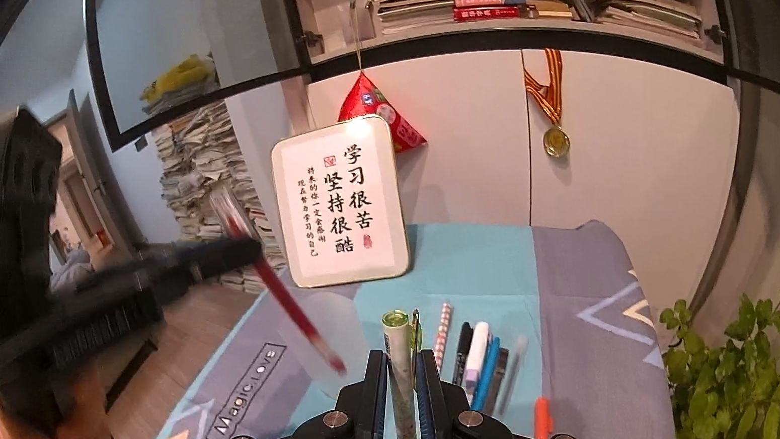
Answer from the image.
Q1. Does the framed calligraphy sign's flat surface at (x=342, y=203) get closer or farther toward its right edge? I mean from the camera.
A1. closer

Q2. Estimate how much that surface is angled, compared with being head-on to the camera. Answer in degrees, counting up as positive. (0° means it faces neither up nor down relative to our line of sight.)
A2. 0

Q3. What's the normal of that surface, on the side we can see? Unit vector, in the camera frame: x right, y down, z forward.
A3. (-0.14, 0.04, -0.99)

